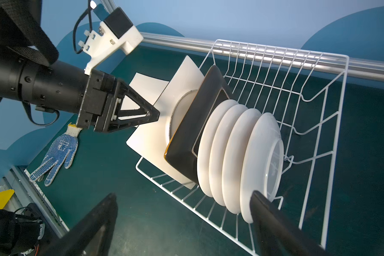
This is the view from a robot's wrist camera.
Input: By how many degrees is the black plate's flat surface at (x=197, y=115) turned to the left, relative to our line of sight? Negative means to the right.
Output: -31
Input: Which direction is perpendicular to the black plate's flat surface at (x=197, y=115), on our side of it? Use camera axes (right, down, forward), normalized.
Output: (0.48, -0.07, -0.87)
